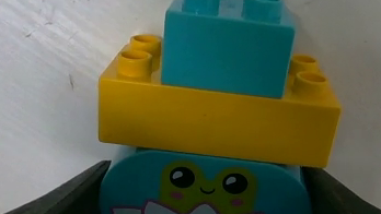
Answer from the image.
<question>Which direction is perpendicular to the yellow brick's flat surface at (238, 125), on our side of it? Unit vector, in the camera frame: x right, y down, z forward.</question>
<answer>(-0.06, 0.32, -0.94)</answer>
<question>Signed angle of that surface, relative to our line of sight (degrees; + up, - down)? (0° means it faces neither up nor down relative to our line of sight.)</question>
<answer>-21</answer>
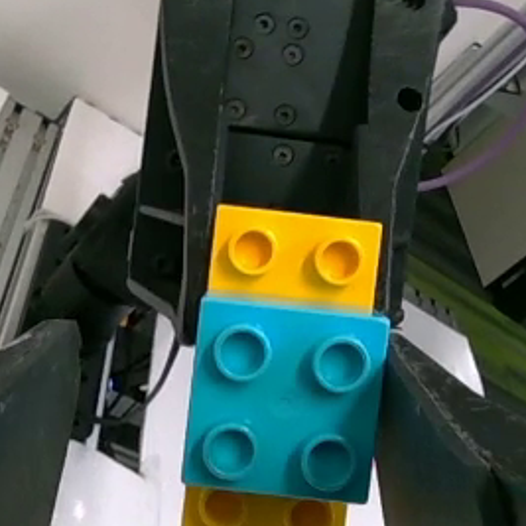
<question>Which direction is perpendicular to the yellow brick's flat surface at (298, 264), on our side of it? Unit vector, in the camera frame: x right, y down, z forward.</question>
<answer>(0.04, -0.18, -0.98)</answer>
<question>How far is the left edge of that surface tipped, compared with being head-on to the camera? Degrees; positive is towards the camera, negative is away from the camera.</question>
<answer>5</answer>
